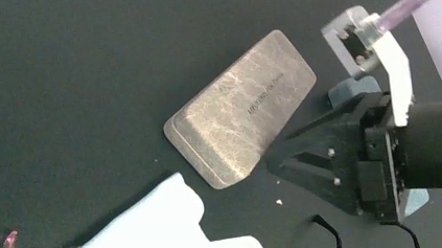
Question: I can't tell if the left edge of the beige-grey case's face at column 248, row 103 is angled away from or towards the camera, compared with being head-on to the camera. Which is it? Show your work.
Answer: Normal (right, down, forward): (0.58, -0.38, -0.72)
Result: Towards the camera

